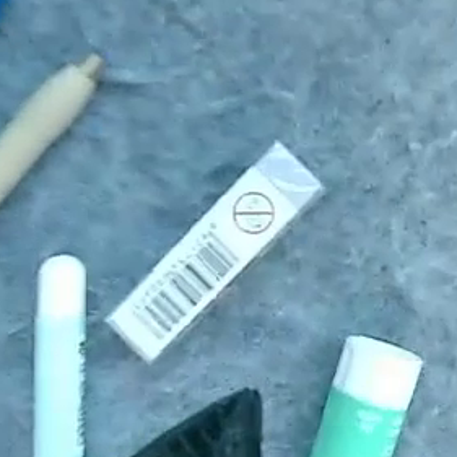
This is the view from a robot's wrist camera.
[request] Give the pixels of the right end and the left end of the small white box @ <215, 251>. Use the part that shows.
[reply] <303, 163> and <124, 342>
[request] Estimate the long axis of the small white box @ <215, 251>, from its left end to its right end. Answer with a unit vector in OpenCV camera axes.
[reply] (0.70, -0.71, -0.08)
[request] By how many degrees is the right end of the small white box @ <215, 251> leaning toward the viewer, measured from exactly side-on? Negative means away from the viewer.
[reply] 6
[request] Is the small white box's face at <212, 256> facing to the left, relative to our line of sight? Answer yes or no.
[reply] Yes
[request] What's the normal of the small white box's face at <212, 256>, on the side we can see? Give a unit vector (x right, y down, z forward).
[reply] (-0.15, -0.04, -0.99)
